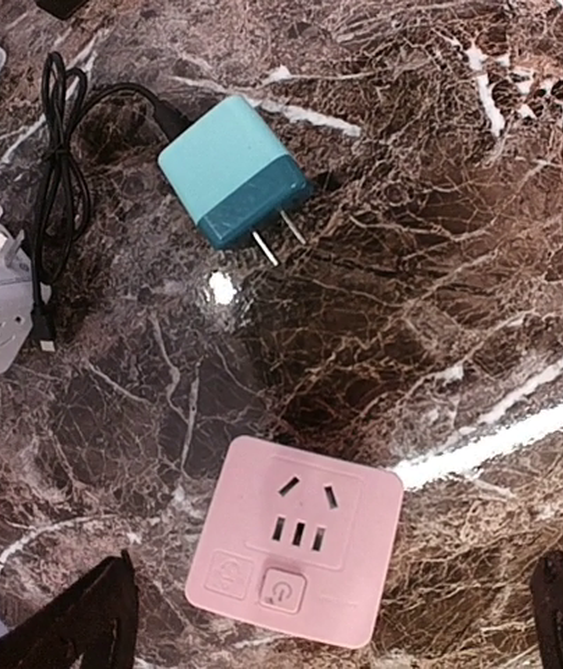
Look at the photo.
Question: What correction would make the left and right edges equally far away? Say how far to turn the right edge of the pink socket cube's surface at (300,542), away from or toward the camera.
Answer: 0 deg.

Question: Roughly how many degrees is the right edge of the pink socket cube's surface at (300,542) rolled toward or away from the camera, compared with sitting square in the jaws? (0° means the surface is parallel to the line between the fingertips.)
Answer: Away by 4 deg.

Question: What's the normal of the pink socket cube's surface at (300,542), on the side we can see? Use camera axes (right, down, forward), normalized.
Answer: [-0.03, -0.52, -0.85]

